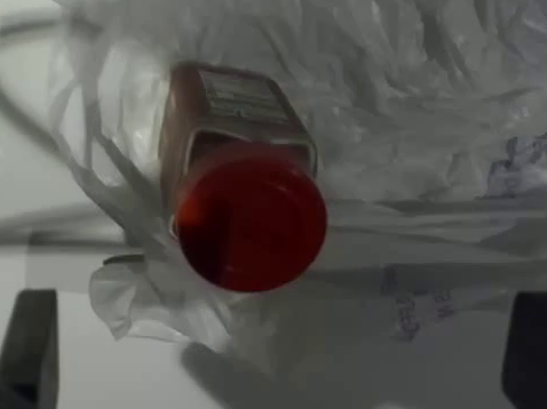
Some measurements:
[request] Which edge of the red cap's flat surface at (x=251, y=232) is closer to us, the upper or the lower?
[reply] Upper.
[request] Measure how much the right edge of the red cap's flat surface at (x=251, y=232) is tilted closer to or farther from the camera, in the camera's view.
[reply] 6 degrees farther.
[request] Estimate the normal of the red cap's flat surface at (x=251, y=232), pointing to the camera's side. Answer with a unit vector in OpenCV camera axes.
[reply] x=0.13, y=0.36, z=-0.92
